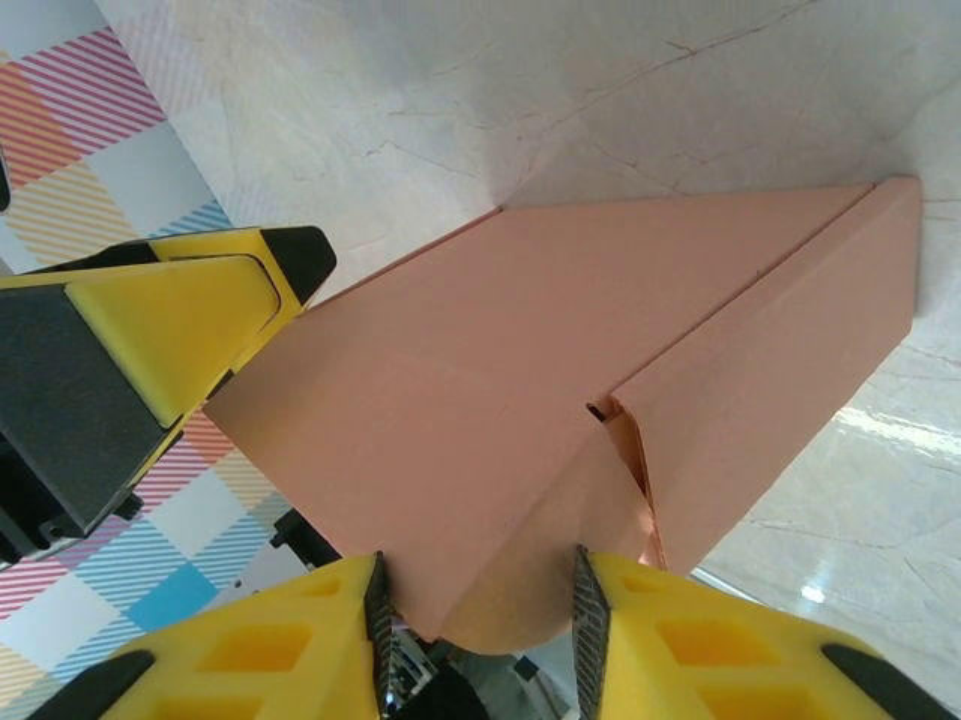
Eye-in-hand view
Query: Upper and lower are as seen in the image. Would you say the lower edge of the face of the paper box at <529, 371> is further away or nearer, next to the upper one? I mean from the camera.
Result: nearer
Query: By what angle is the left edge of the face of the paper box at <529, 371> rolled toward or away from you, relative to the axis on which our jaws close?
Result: 19 deg away
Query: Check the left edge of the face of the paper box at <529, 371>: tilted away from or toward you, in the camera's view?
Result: away
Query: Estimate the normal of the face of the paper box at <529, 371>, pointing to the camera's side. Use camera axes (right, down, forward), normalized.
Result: x=-0.33, y=-0.82, z=-0.46
